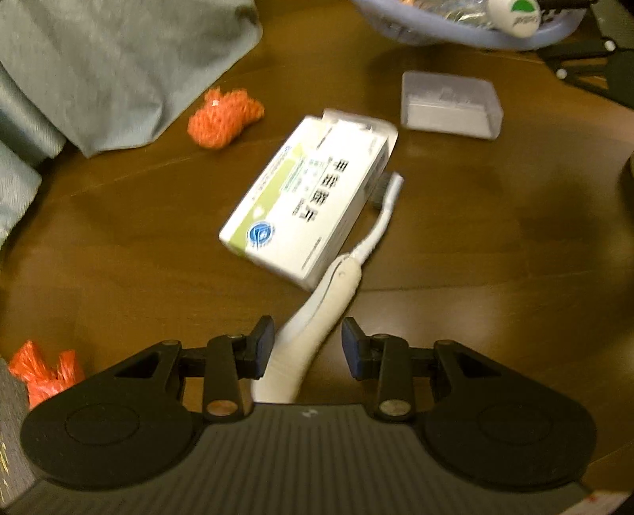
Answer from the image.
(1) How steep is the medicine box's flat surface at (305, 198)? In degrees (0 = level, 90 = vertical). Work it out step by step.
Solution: Normal (right, down, forward): x=-0.21, y=-0.34, z=-0.92
Up: x=-0.22, y=-0.38, z=-0.90
Result: 3 deg.
